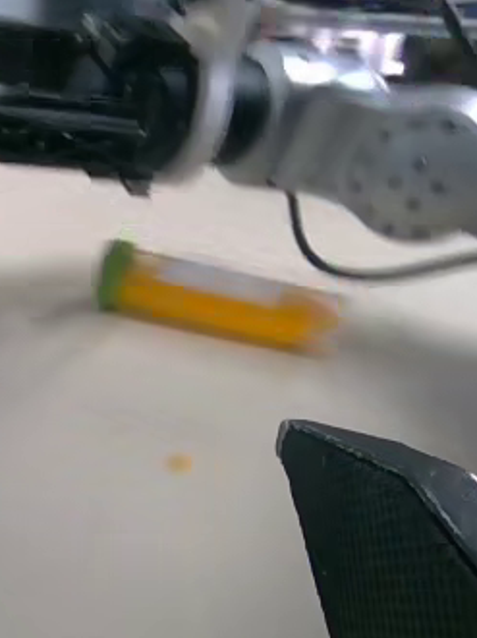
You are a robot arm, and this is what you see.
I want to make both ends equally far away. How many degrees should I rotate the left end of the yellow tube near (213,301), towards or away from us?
turn it 7° towards us
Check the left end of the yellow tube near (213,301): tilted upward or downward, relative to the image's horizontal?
upward
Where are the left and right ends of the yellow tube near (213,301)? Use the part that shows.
(98,274) and (336,330)
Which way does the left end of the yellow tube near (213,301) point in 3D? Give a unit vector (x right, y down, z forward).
(-0.96, -0.26, 0.08)
